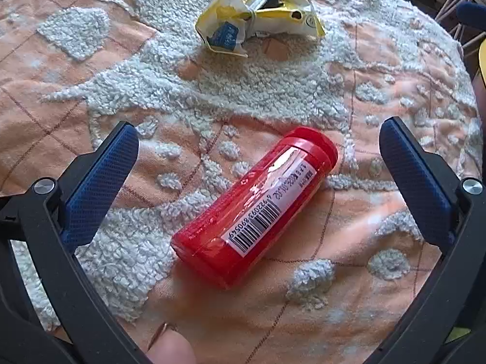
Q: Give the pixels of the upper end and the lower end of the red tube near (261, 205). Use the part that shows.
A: (320, 131) and (195, 274)
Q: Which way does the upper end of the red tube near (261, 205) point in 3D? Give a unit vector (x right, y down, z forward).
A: x=0.60, y=-0.64, z=0.48
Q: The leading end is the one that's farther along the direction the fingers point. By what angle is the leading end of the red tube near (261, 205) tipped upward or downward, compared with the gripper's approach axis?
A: up by 11°
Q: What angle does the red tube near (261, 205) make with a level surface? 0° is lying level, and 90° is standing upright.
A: 7°
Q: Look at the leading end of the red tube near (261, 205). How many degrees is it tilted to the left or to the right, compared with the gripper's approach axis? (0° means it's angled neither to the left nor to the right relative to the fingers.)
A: right by 36°
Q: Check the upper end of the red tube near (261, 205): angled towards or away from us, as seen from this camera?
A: away
